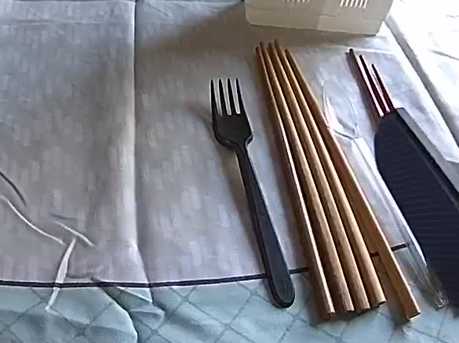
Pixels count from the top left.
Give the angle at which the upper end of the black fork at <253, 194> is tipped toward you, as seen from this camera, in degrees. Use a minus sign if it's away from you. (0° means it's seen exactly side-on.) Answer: -32
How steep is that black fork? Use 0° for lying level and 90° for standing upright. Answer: 1 degree
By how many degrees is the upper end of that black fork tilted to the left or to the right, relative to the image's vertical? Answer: 16 degrees left
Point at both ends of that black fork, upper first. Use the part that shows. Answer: <219, 79> and <286, 307>
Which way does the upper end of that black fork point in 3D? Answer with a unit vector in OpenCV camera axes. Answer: (-0.22, -0.81, 0.54)
